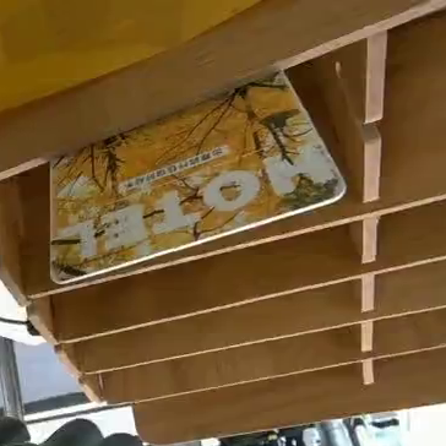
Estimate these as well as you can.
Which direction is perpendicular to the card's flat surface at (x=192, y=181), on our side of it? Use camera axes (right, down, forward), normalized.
(-0.21, -0.67, -0.72)
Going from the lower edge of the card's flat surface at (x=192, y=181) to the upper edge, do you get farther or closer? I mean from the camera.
Farther
